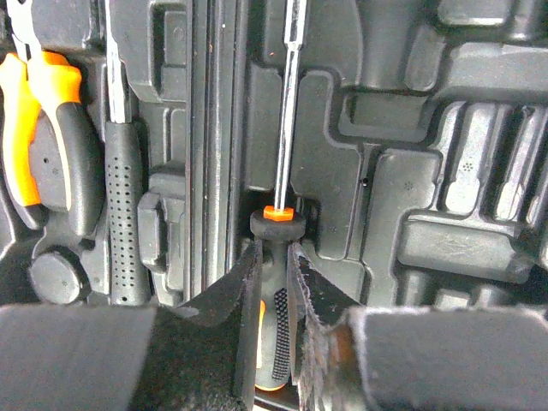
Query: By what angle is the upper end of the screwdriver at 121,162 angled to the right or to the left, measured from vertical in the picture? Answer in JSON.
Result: {"direction": "left", "degrees": 3}
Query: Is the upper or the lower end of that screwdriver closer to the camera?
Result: The upper end
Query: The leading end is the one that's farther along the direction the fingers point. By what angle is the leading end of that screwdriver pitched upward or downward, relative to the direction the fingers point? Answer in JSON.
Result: {"direction": "up", "degrees": 60}
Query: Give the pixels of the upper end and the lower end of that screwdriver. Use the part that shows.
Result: 113,0 and 128,306
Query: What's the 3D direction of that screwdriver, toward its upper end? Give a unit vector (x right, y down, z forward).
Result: [0.10, -0.94, -0.32]
